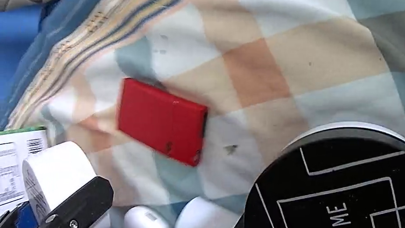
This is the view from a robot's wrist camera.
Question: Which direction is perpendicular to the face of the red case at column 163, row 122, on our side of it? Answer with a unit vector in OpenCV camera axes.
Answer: (-0.55, 0.09, -0.83)

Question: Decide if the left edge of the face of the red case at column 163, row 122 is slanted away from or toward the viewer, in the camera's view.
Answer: Away from the viewer

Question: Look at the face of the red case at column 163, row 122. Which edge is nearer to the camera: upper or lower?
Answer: The upper edge

